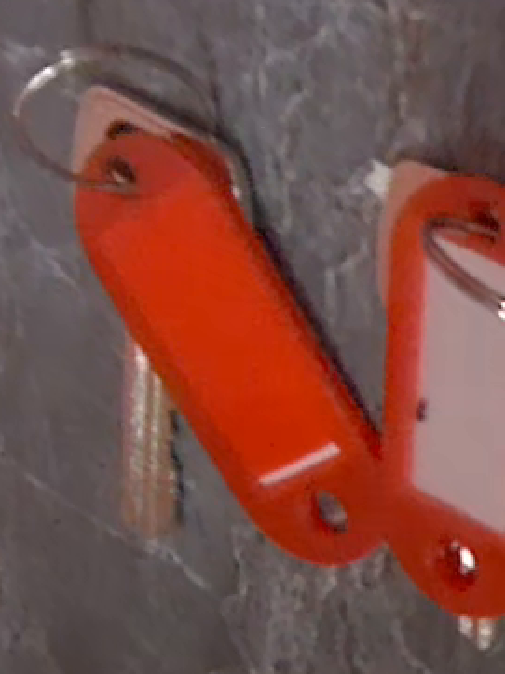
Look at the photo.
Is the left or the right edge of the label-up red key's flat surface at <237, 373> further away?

Left

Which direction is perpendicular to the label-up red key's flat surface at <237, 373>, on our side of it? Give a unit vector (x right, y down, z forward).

[-0.66, 0.27, -0.70]

